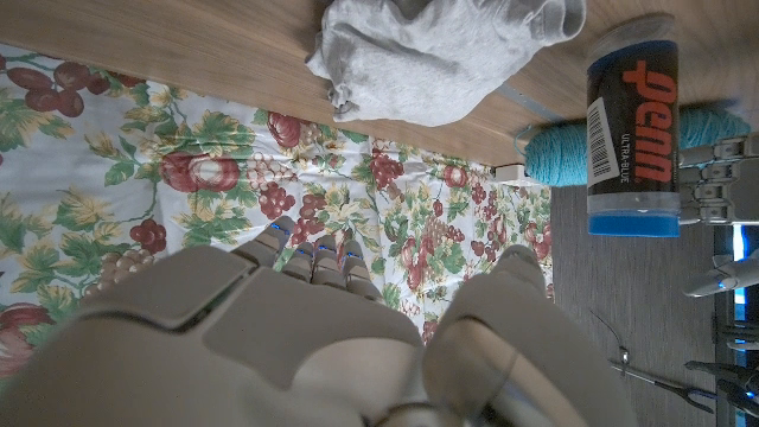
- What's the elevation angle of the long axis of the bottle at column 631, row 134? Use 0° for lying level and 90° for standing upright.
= 88 degrees
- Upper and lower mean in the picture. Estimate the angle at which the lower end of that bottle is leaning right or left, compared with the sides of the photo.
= 1 degree left
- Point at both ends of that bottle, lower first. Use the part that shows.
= column 629, row 235 and column 634, row 20
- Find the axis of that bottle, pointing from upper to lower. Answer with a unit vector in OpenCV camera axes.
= [-0.03, 1.00, -0.03]
